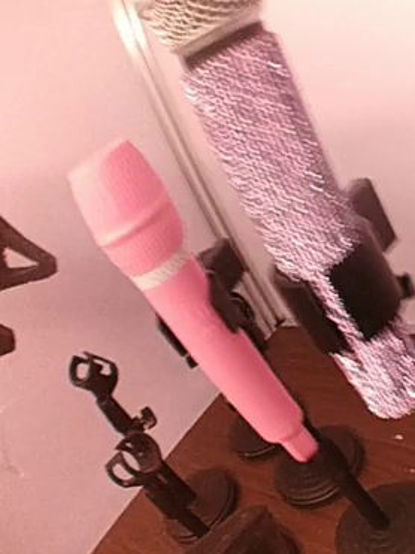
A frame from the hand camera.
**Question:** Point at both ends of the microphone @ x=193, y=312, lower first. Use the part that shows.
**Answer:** x=311, y=457 and x=93, y=154

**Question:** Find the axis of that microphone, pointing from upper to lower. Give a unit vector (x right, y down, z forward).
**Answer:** [0.52, 0.76, 0.40]

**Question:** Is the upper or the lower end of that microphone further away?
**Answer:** Lower.

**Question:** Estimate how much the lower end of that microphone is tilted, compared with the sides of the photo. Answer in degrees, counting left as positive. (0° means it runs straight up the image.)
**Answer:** -36

